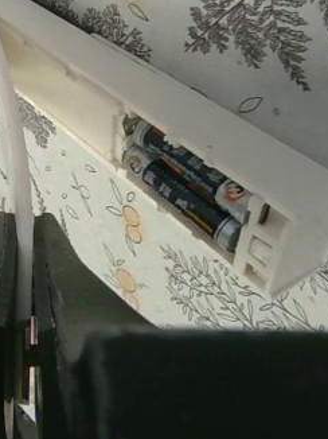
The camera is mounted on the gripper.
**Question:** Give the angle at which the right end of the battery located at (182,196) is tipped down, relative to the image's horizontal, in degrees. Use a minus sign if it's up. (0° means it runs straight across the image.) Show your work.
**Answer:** Ends: right (240,244); left (127,150)
Result: 40

